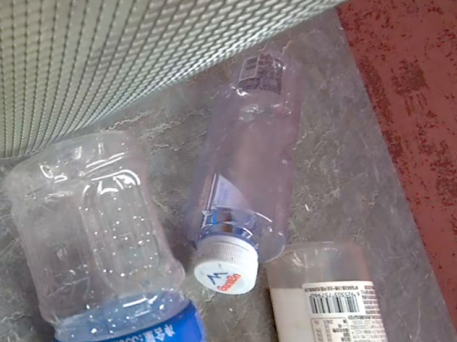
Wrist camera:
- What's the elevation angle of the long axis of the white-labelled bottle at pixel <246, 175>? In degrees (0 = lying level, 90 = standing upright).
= 5 deg
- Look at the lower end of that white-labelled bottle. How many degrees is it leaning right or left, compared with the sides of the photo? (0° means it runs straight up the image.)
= left by 14 deg
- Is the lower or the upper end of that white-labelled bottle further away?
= the upper end
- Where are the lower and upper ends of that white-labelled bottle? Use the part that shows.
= <218, 291> and <276, 50>
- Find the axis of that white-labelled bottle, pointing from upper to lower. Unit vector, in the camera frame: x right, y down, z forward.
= x=-0.18, y=0.75, z=-0.63
